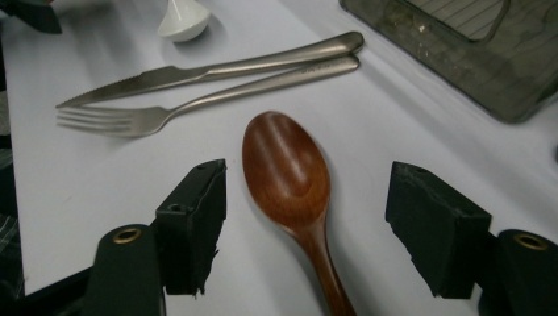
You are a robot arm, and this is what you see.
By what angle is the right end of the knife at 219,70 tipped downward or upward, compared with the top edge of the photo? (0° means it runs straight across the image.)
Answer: upward by 10 degrees
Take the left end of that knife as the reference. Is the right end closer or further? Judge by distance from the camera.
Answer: closer
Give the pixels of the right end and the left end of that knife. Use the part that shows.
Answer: 363,45 and 54,100
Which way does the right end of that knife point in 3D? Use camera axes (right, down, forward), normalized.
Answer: [0.98, -0.12, -0.15]
